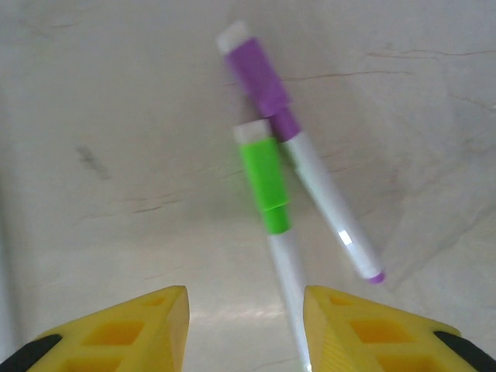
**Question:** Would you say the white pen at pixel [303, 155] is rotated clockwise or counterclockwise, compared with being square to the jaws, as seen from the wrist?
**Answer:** CCW

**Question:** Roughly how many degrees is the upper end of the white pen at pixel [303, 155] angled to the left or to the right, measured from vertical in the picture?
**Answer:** left by 30°

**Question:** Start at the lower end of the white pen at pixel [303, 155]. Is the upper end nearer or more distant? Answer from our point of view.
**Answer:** nearer

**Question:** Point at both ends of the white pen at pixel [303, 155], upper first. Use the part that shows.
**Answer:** [228, 27] and [377, 283]

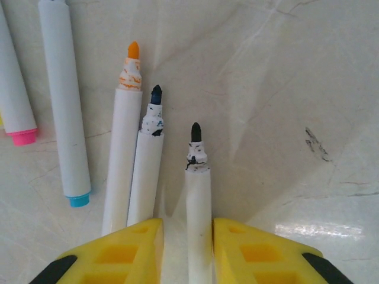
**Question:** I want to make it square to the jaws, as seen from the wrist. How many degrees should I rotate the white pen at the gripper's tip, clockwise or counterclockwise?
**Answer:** turn it CW by 1°

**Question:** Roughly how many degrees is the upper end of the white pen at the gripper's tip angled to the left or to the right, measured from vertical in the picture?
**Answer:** left by 1°

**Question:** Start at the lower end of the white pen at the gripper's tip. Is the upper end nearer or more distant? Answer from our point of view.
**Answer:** nearer

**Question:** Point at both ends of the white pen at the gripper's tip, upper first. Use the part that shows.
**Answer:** [196, 122] and [199, 283]

